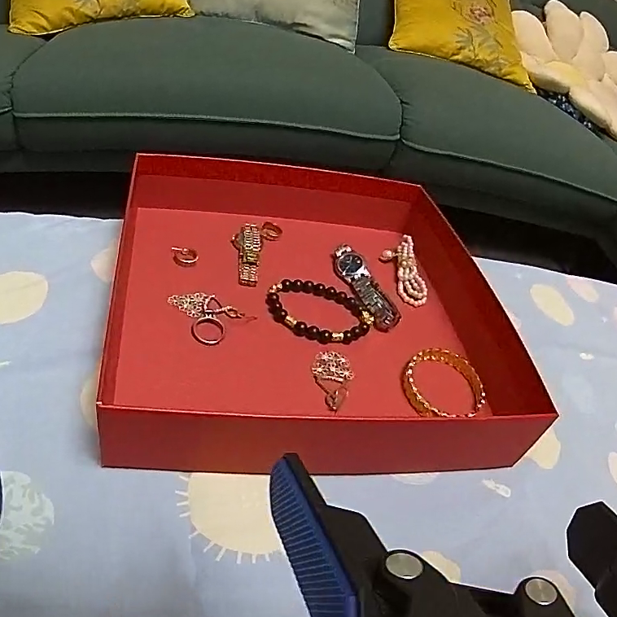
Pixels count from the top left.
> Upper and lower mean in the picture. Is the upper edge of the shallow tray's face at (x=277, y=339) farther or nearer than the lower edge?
Farther.
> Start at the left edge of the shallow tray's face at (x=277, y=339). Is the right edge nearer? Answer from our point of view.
No.
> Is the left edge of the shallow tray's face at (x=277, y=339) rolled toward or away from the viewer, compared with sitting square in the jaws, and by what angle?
0°.
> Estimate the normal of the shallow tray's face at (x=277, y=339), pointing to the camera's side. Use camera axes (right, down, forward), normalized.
[0.24, -0.73, -0.64]
